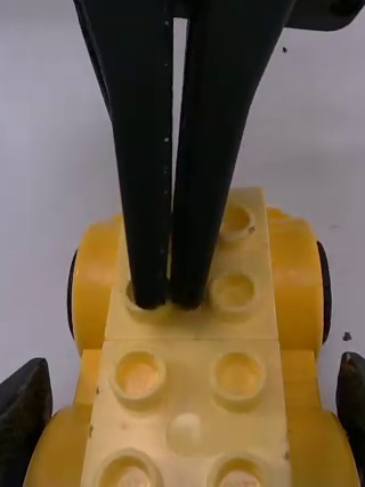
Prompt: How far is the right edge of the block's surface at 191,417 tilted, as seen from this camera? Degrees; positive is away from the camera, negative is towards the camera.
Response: -4

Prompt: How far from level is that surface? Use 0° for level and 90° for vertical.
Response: 5°.

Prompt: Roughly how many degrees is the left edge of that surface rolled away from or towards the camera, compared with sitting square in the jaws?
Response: 3° away.

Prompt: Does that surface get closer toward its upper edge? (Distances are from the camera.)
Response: Nope.

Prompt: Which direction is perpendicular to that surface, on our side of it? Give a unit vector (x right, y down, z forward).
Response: [-0.09, -0.53, -0.84]

